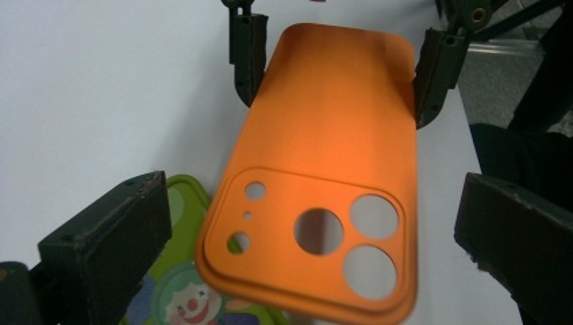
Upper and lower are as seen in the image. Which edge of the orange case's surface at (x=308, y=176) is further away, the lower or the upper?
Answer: Upper.
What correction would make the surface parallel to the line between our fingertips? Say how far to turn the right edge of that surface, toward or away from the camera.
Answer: 0 degrees.
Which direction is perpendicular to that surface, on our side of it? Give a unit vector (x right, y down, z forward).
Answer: [0.00, -0.56, -0.83]
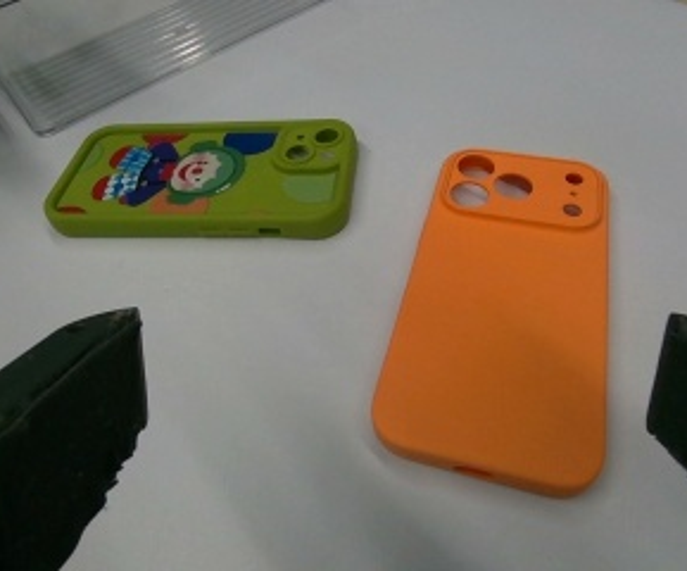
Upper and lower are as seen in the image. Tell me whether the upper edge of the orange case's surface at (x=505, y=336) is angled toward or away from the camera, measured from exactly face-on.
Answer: Away.
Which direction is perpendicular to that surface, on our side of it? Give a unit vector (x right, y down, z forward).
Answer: [-0.11, -0.60, -0.79]
